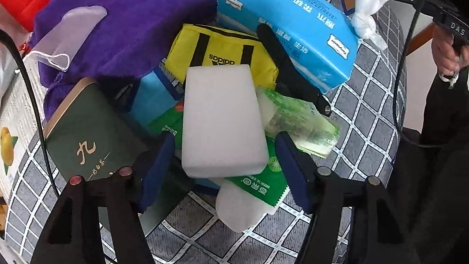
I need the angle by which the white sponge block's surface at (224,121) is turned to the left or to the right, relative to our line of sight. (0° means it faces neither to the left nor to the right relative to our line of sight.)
3 degrees to the right
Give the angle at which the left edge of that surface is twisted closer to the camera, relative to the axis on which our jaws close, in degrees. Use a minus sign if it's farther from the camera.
2
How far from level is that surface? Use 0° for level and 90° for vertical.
18 degrees
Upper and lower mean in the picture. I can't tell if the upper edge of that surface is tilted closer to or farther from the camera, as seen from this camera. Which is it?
farther from the camera
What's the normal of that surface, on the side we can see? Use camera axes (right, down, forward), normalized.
x=0.09, y=-0.40, z=-0.91
